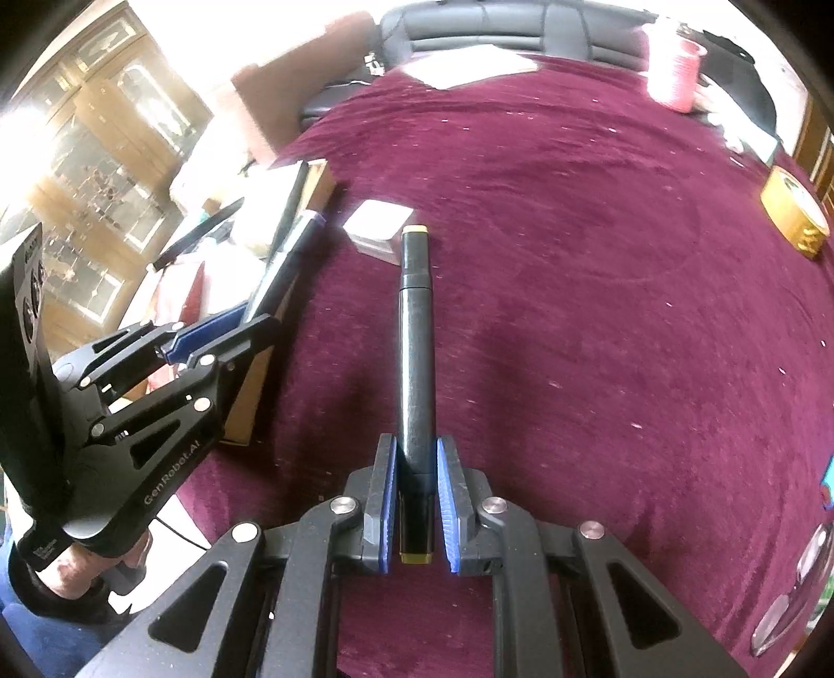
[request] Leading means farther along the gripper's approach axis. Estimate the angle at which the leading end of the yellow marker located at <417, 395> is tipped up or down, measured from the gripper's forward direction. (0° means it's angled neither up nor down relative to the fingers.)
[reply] Up by 60°.
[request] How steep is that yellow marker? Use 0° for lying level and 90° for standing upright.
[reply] 7°.
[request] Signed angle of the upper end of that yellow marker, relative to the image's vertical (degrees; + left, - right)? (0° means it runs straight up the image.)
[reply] 0
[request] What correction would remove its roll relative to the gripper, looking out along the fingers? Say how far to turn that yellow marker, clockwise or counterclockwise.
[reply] 0°.
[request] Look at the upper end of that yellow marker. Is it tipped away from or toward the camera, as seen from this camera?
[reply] Away.
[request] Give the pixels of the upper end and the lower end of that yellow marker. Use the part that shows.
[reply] <416, 225> and <417, 564>
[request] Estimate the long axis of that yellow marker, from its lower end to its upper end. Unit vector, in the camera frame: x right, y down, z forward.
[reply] [-0.01, -0.95, 0.31]
